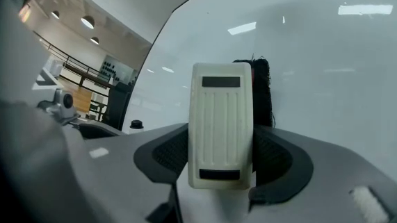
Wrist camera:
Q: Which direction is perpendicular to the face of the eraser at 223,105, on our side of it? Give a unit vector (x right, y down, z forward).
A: x=-0.30, y=0.04, z=-0.95
